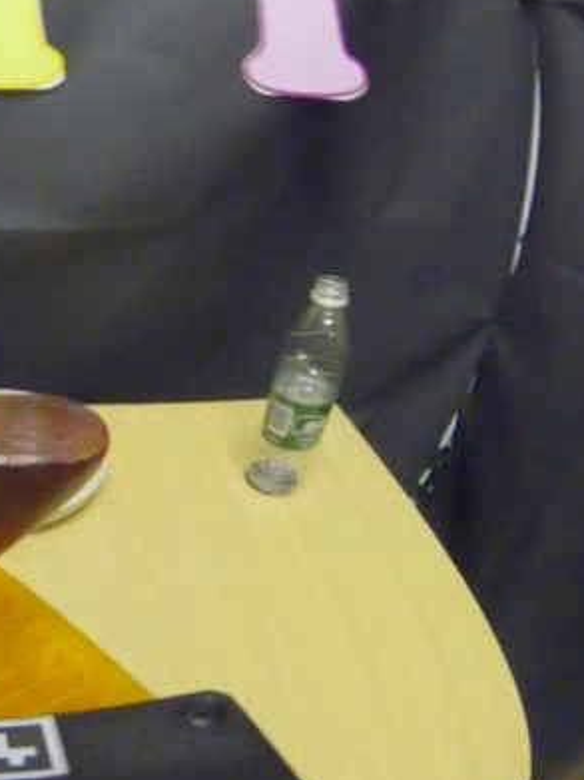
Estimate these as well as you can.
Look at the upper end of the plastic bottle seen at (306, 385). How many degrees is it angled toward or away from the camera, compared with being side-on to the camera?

17 degrees toward

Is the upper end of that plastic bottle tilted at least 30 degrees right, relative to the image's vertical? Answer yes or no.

no

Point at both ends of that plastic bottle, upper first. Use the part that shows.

(335, 275) and (265, 491)

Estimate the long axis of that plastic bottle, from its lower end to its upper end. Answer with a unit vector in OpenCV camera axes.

x=0.27, y=-0.92, z=-0.30

